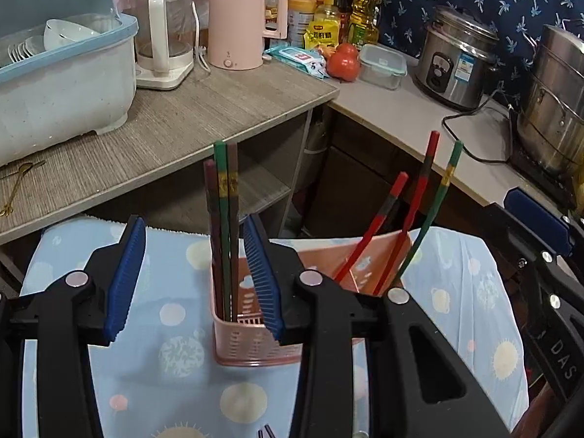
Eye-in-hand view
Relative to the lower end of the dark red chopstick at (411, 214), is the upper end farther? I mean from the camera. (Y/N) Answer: N
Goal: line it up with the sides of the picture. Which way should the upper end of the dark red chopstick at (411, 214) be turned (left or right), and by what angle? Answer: turn it left by 21°
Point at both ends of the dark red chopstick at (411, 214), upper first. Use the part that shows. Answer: (436, 130) and (374, 294)
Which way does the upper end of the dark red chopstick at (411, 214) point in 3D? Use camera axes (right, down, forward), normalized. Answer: [0.21, -0.85, -0.48]
